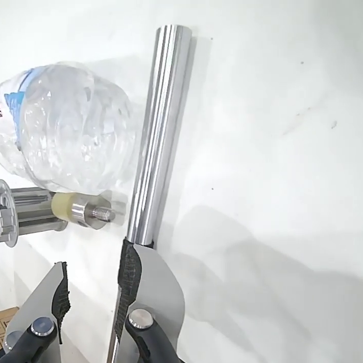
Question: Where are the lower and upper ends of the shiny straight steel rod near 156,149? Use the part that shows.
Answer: 140,244 and 174,24

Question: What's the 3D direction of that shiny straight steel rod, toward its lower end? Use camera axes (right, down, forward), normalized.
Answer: x=-0.18, y=0.98, z=0.09

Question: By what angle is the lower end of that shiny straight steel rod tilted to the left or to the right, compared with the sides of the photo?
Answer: To the left by 9°

